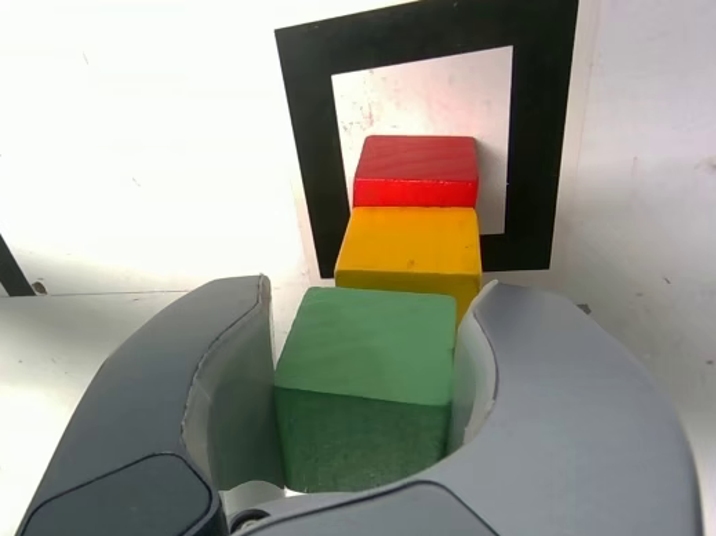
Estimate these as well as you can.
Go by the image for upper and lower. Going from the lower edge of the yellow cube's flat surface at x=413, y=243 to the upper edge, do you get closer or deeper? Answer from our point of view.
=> Deeper.
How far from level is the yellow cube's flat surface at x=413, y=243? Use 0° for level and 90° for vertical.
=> 87°.
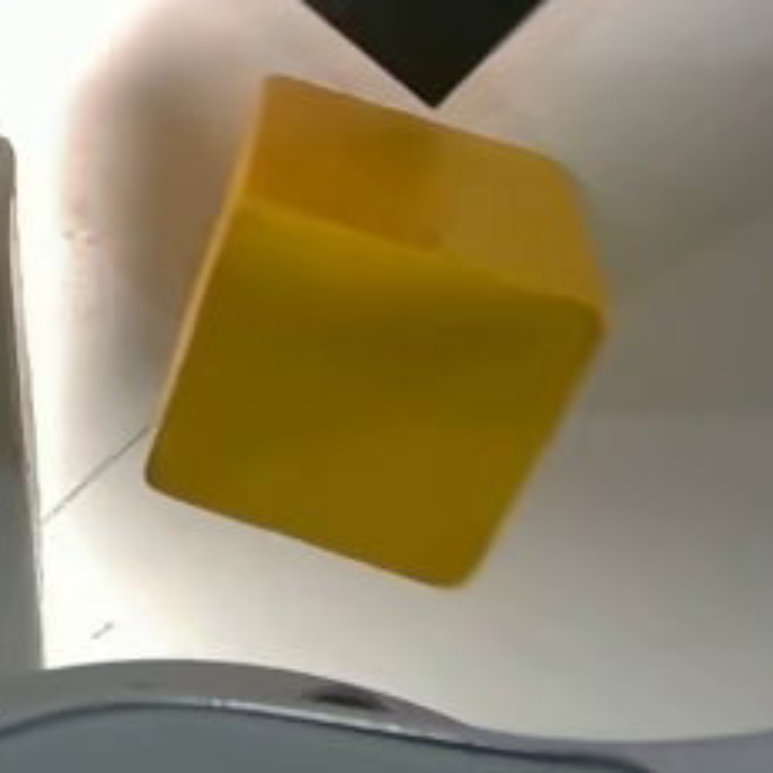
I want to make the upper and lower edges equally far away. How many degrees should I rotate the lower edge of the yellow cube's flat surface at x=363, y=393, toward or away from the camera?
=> Turn it 30° toward the camera.
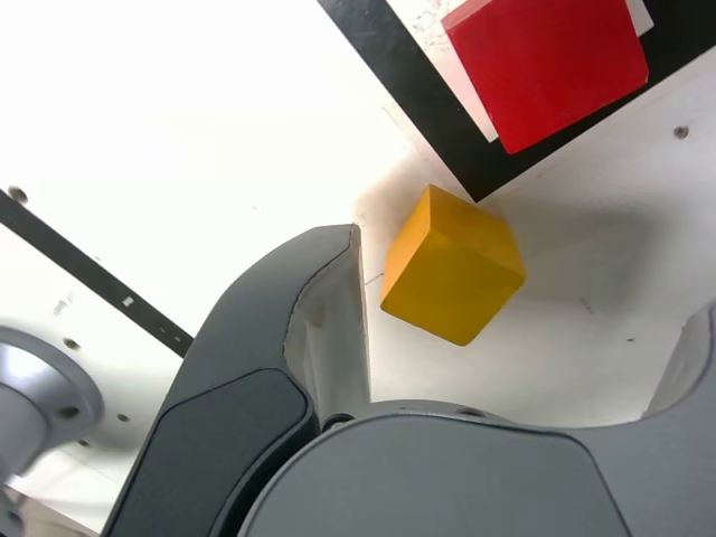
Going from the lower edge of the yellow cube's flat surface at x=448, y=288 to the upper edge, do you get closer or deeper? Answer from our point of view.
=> Closer.
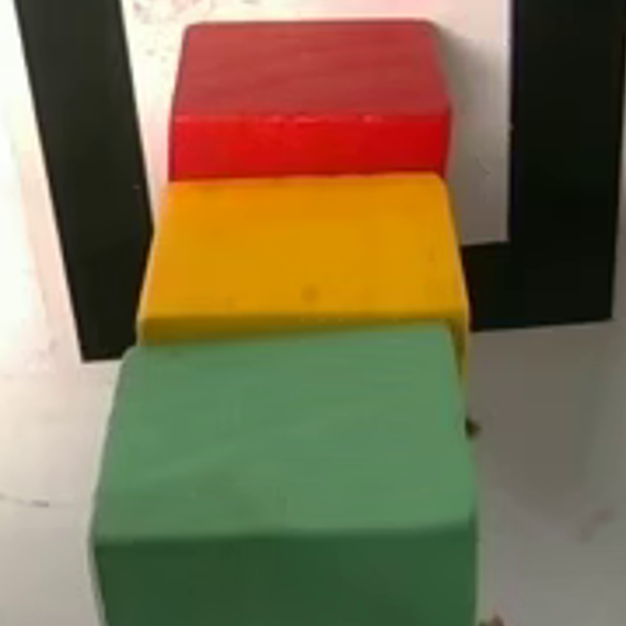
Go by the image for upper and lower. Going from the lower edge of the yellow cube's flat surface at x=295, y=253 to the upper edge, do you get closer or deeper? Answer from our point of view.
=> Deeper.
